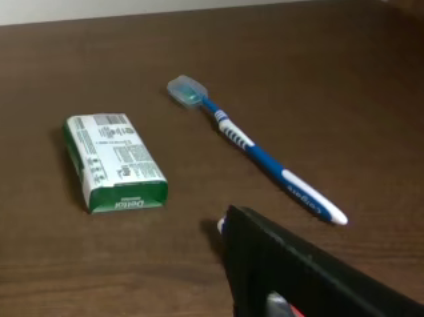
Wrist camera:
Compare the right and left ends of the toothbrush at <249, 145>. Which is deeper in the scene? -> left
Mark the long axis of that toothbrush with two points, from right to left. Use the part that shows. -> <341, 228> and <175, 77>
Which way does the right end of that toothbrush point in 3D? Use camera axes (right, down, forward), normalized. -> [0.52, 0.61, -0.60]
